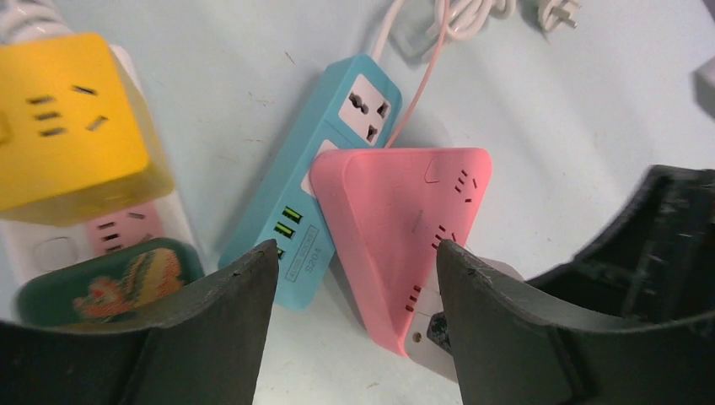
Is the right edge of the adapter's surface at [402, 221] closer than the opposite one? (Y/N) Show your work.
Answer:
Normal (right, down, forward): x=0.59, y=0.04, z=-0.81
Result: N
